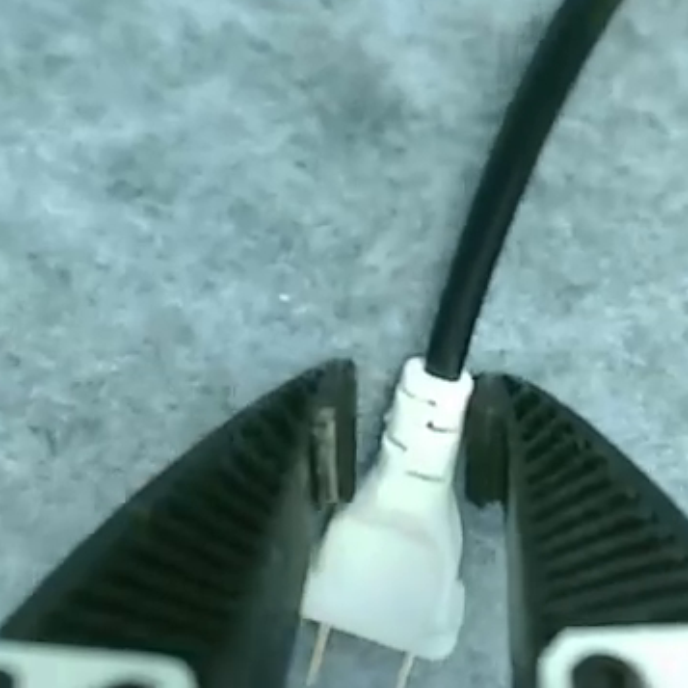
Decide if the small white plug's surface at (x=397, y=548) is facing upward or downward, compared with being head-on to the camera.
down
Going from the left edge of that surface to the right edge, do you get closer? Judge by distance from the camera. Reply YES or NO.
YES
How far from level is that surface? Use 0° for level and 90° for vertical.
9 degrees
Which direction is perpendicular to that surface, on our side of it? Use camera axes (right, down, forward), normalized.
(-0.21, 0.42, -0.88)
